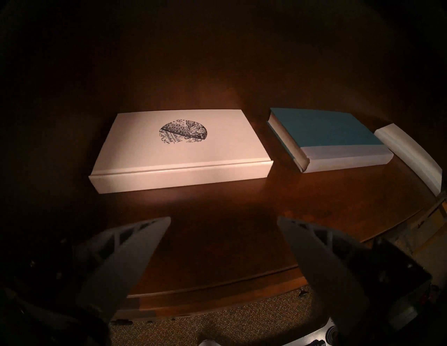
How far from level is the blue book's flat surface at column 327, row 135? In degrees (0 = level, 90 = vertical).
0°.

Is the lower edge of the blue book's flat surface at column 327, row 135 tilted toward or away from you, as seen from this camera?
Toward me.

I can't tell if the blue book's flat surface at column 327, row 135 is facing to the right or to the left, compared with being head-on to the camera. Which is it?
To the right.

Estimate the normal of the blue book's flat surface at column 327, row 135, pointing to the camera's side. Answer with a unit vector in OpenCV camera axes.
[0.11, -0.66, -0.74]

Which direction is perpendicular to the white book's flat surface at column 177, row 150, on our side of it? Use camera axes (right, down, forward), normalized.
[0.11, -0.68, -0.73]

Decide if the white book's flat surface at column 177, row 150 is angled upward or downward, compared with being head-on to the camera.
Upward.

